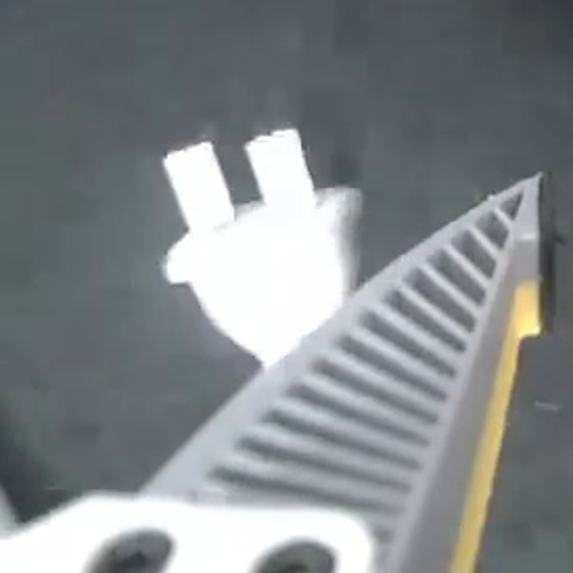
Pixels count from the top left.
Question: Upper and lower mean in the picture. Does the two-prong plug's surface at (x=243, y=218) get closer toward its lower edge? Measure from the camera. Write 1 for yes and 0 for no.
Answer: 0

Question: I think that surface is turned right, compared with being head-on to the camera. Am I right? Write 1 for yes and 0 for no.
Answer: 0

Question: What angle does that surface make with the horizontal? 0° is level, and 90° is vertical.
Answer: 5°

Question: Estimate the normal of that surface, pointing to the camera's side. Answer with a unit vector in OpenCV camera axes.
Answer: (-0.42, 0.33, -0.84)

